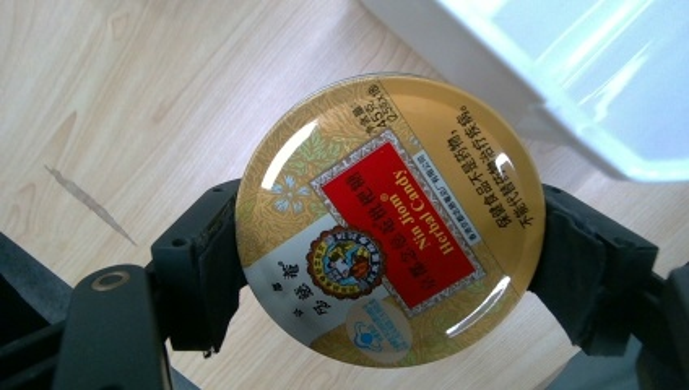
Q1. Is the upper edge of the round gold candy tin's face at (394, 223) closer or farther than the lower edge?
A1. closer

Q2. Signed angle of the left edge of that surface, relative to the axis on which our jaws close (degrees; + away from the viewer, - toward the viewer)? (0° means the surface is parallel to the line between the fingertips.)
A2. 1

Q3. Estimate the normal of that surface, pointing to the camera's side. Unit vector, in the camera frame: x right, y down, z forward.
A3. [-0.01, 0.22, -0.98]

